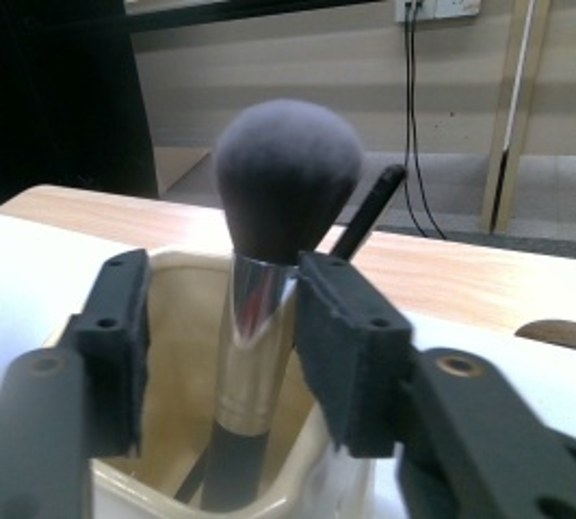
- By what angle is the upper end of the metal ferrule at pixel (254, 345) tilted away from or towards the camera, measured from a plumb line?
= away from the camera by 21 degrees
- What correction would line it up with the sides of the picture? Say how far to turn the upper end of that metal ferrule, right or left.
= turn it left by 10 degrees
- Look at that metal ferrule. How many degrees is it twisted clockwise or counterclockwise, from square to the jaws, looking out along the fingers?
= clockwise by 6 degrees
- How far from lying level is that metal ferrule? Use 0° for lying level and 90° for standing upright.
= 63 degrees
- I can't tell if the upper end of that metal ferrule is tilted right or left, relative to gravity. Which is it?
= right
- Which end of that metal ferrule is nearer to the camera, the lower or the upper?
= the upper end
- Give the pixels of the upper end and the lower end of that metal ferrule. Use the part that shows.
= (269, 261) and (239, 433)
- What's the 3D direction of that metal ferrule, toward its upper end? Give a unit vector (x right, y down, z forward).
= x=0.17, y=-0.96, z=-0.23
